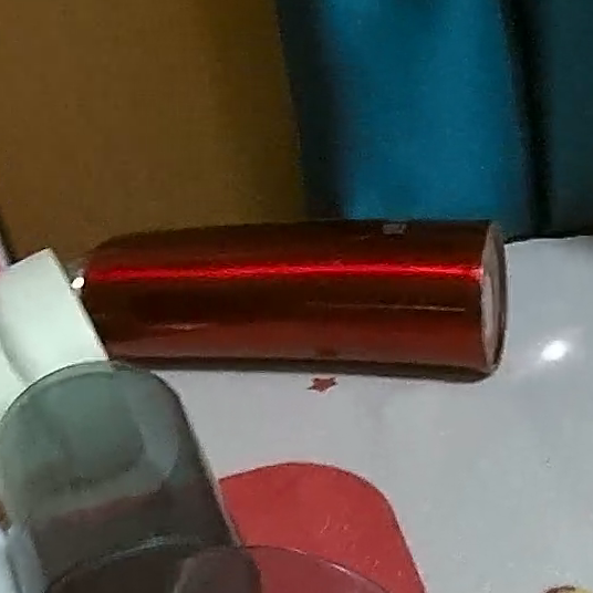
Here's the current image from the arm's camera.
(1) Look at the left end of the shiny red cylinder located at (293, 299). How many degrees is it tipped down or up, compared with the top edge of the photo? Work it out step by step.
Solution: Ends: left (80, 310); right (506, 303)
Result: 1 degree down
